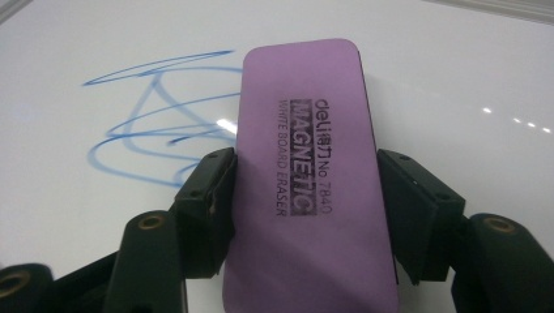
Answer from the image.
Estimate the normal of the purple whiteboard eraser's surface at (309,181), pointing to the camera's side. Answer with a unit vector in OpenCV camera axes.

x=-0.14, y=-0.39, z=-0.91

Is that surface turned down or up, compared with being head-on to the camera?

Up.

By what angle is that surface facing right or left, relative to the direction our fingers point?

Left by 11°.

